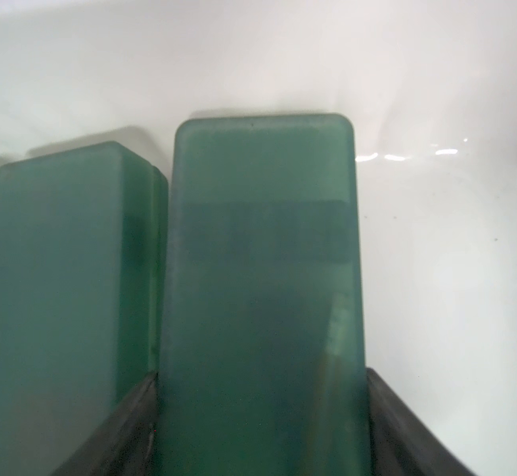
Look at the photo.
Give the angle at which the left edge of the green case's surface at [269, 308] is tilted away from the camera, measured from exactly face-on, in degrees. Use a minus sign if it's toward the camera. 3
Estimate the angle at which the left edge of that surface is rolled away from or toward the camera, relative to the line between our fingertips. away from the camera by 6°
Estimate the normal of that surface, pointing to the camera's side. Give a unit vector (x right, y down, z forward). x=-0.10, y=-0.21, z=-0.97
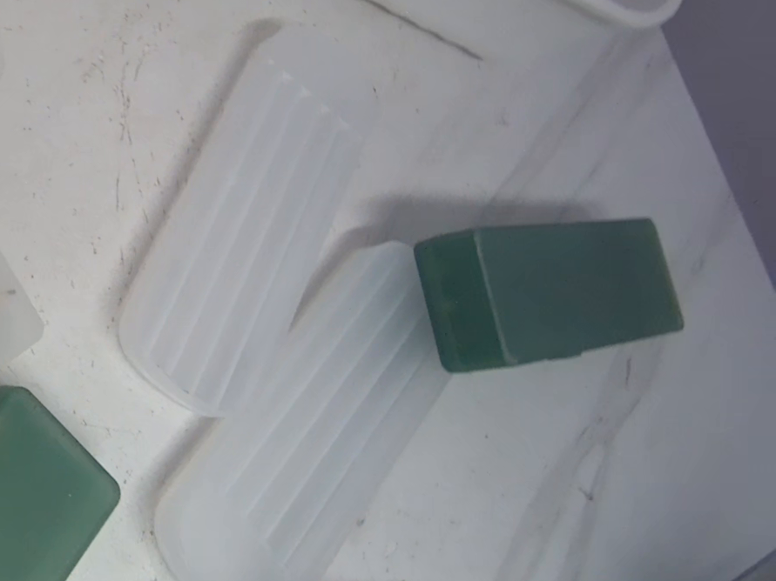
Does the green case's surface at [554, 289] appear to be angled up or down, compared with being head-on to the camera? up
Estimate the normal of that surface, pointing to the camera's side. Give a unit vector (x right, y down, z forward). x=0.84, y=-0.19, z=-0.52
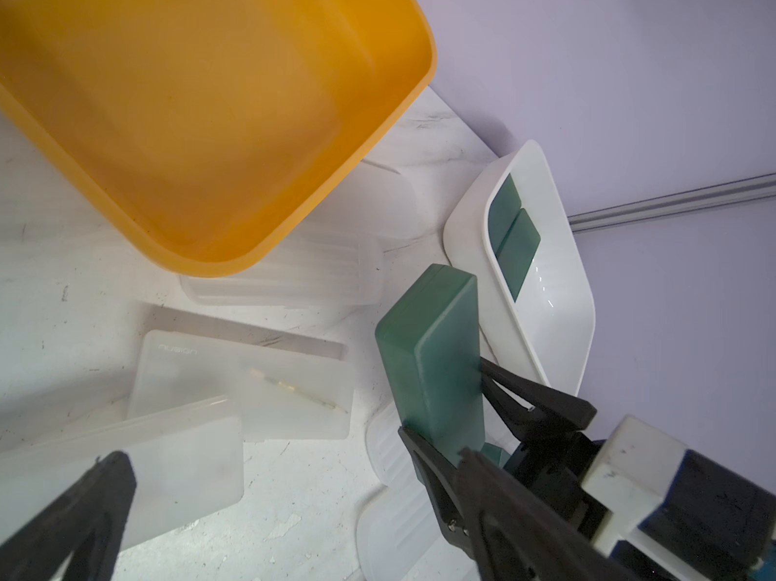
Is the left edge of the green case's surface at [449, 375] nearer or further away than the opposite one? nearer
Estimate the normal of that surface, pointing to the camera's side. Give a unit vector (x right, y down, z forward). x=0.74, y=0.28, z=-0.61
